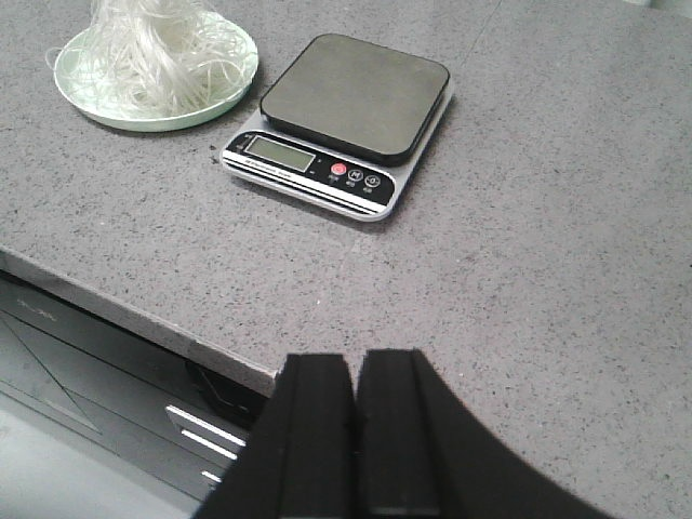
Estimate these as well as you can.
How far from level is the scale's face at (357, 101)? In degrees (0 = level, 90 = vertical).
1°
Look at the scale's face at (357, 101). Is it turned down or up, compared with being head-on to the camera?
up
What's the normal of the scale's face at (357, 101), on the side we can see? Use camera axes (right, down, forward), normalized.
(0.05, -0.59, -0.80)
